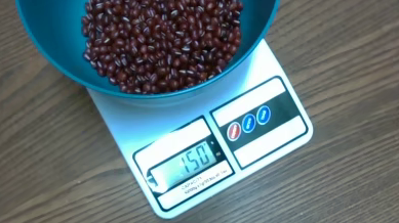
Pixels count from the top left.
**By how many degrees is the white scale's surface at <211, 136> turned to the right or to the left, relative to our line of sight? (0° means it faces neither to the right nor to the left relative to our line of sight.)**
6 degrees right

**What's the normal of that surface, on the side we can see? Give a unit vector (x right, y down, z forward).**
x=0.06, y=-0.19, z=-0.98

